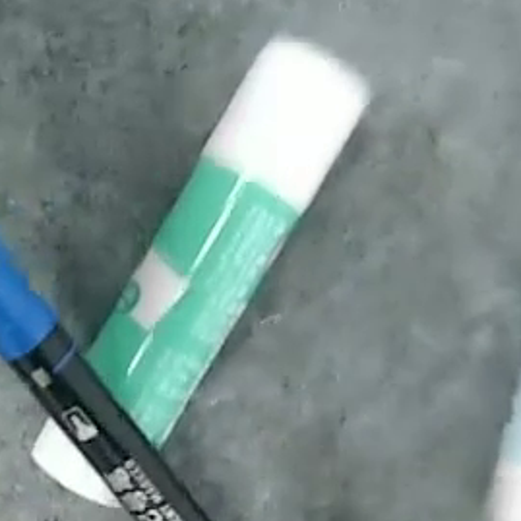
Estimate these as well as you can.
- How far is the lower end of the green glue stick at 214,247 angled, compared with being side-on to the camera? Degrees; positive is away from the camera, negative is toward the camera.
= -8
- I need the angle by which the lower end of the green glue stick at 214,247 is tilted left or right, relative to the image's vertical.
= left by 30°
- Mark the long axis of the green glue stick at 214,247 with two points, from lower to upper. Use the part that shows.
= 114,422 and 324,52
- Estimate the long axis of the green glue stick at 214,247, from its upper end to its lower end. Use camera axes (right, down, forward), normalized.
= x=-0.49, y=0.86, z=-0.14
